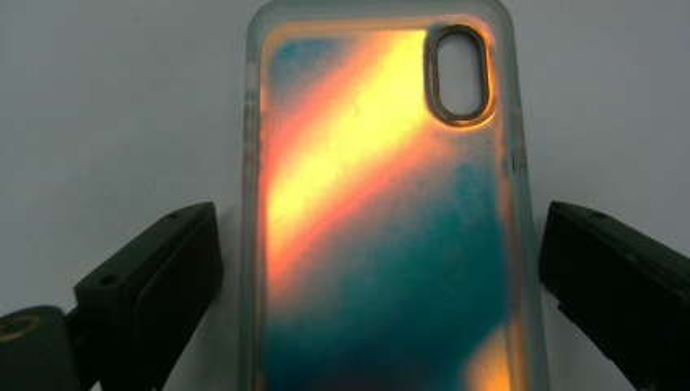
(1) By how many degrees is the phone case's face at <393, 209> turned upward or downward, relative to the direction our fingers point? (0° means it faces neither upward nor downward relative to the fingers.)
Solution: up by 24 degrees
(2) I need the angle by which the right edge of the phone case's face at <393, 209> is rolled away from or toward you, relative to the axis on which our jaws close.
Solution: 0 degrees
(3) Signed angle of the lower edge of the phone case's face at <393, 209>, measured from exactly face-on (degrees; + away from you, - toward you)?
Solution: -4
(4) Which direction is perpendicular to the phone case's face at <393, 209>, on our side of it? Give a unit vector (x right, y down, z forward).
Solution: x=0.00, y=-0.11, z=-0.99
